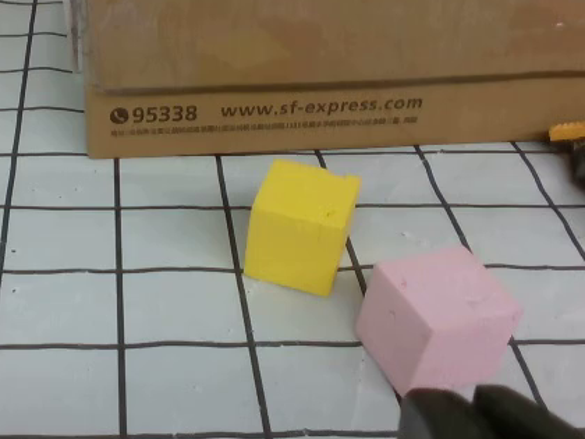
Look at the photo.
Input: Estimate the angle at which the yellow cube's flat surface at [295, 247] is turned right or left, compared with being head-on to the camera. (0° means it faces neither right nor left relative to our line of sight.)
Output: left by 15 deg
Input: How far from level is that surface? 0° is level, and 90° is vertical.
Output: 90 deg
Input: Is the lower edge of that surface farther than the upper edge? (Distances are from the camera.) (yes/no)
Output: yes
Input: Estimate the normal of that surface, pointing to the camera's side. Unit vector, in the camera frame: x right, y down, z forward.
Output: [-0.21, 0.60, -0.77]
